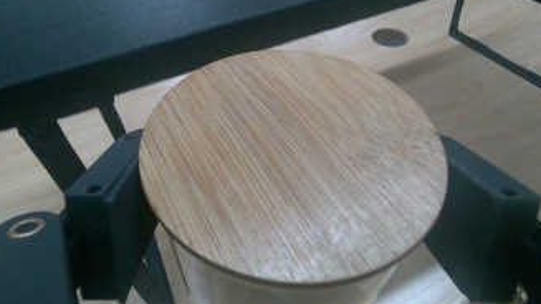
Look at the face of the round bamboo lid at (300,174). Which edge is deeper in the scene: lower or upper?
Upper.
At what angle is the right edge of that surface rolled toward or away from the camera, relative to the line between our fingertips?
1° toward.
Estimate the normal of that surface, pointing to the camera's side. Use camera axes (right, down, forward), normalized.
(0.02, -0.61, -0.79)
